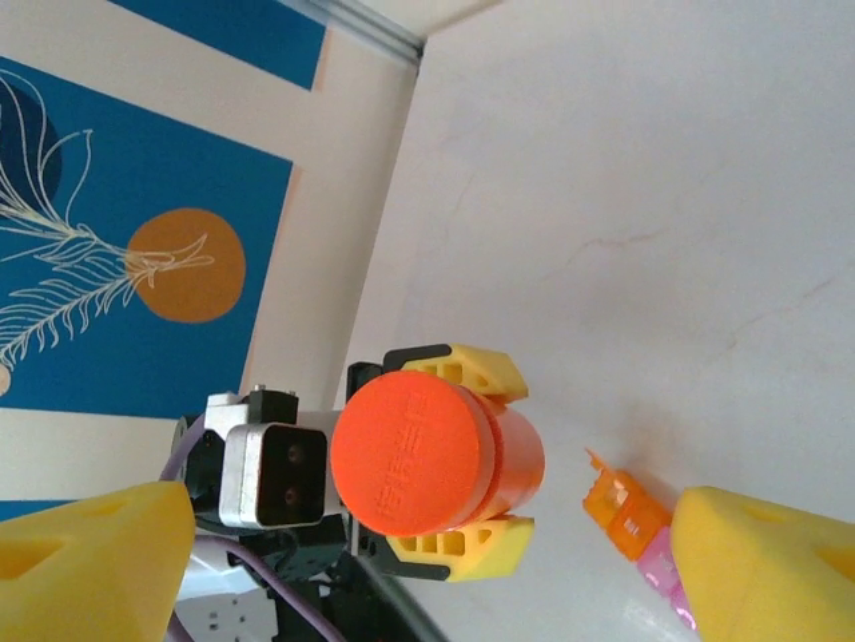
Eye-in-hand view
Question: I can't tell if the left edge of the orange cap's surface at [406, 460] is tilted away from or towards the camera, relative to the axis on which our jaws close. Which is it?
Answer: away

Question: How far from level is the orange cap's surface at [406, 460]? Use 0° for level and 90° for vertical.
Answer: 36 deg

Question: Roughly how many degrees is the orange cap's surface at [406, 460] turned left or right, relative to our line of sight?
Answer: 20 deg left

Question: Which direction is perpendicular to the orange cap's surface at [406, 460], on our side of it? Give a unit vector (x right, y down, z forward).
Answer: [-0.30, -0.33, -0.90]

